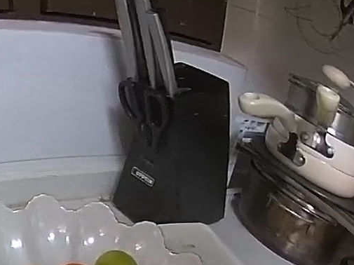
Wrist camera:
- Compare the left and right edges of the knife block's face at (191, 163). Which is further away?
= the right edge
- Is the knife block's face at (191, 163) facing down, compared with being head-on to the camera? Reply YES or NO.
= YES
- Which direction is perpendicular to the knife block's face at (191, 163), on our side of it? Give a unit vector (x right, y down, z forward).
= [0.65, 0.38, -0.65]
